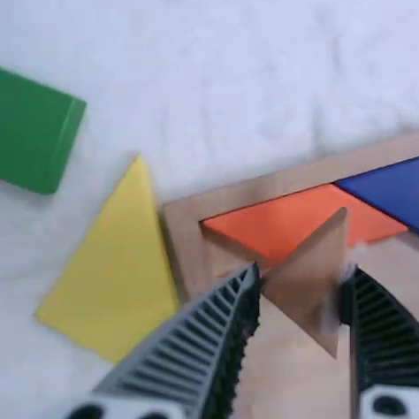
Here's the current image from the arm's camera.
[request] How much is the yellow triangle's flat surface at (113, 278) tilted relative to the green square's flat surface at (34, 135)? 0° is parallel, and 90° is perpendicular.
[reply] 4°
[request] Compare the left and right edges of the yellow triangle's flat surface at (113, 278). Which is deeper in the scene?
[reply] The left edge
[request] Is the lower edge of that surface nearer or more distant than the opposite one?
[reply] More distant
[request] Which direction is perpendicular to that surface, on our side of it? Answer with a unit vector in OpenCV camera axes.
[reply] [-0.09, 0.18, -0.98]
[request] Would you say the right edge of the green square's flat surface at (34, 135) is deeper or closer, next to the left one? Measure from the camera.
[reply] Closer
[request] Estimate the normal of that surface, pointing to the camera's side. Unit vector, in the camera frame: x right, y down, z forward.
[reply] [-0.16, 0.16, -0.97]
